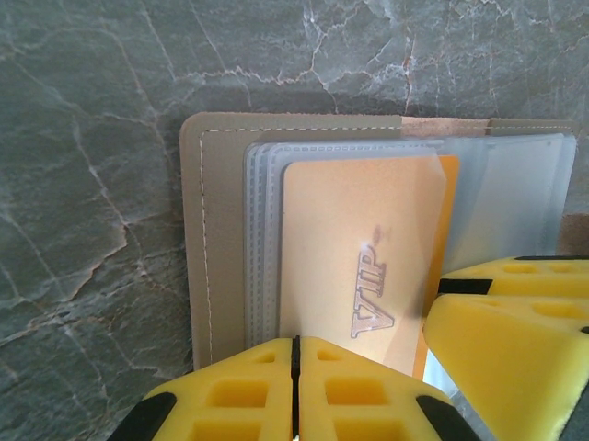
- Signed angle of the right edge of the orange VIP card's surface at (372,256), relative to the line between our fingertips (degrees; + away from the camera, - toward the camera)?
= 26
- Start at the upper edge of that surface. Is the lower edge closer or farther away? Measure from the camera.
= Farther away
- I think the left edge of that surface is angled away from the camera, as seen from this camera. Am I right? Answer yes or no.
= No
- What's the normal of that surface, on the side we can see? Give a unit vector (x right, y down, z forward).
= [0.43, 0.24, -0.87]
